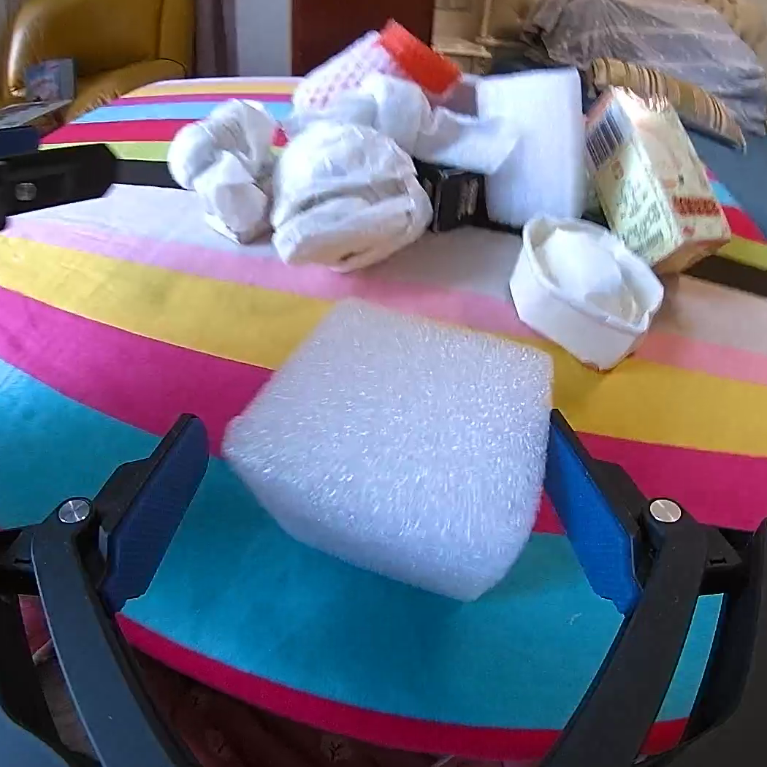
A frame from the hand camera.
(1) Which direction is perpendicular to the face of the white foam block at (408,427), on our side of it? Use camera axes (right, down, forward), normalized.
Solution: x=0.03, y=-0.59, z=-0.80
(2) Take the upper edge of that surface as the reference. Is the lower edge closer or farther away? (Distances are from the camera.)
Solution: closer
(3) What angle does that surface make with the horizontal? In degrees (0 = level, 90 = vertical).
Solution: 3 degrees
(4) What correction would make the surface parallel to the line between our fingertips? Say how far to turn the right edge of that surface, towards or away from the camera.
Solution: 0 degrees
